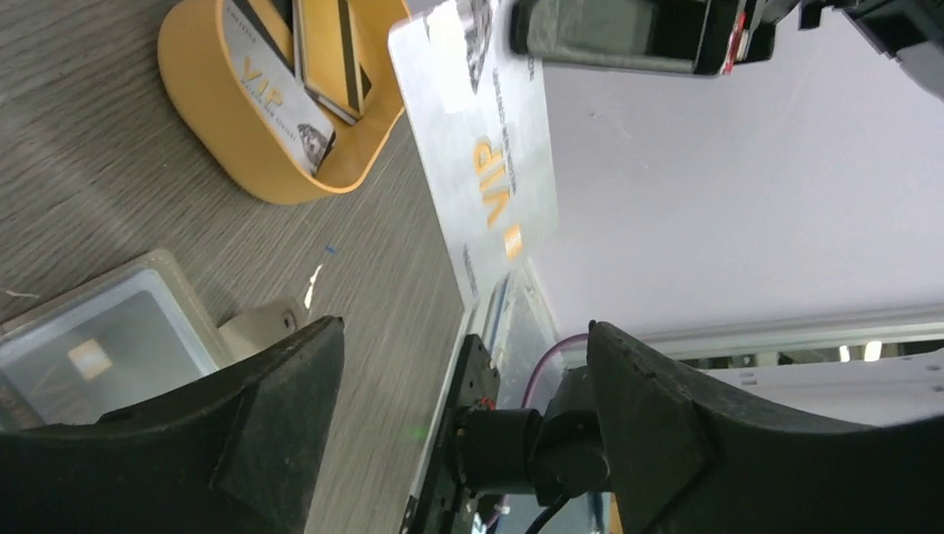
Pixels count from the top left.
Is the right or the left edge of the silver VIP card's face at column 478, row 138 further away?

the right edge

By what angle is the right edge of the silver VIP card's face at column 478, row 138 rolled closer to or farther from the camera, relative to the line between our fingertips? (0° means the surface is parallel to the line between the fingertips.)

46° farther from the camera

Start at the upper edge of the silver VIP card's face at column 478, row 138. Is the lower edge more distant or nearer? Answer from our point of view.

more distant

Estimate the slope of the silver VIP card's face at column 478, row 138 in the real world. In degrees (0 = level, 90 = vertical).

32°

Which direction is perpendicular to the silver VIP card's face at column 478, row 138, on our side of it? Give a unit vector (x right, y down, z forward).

[0.72, 0.31, -0.62]

